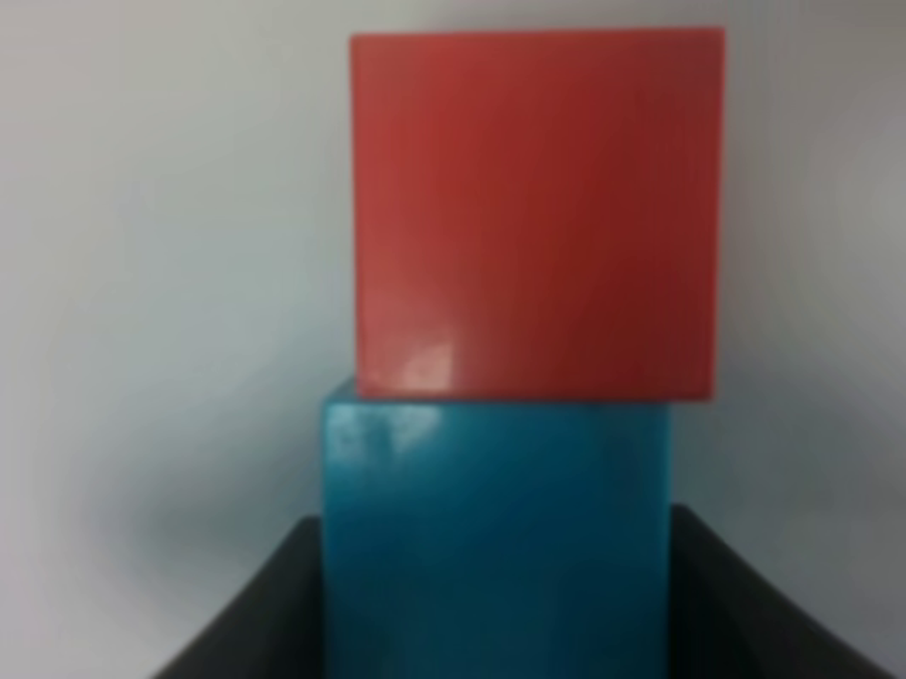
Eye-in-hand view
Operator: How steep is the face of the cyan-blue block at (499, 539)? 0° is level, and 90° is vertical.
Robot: 5 degrees
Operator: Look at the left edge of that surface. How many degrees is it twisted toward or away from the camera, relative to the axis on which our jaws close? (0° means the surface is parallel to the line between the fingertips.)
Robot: Away from the camera by 4 degrees
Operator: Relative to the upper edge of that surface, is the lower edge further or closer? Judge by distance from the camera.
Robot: Further
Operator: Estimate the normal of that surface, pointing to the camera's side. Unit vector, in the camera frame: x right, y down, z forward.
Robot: x=-0.04, y=0.16, z=-0.99
